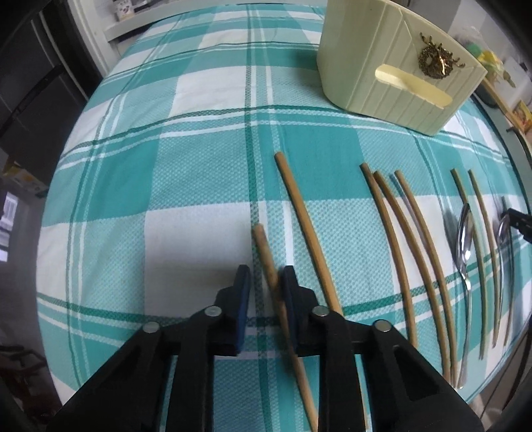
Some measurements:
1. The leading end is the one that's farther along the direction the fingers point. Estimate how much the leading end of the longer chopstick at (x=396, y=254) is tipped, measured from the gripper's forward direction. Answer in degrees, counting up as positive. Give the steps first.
Ends: upper (x=362, y=163); lower (x=413, y=348)
Axis, lower to upper (right, down, forward): x=-0.22, y=-0.92, z=0.32
Fingers: x=-0.02, y=-0.25, z=0.97
Result: 57
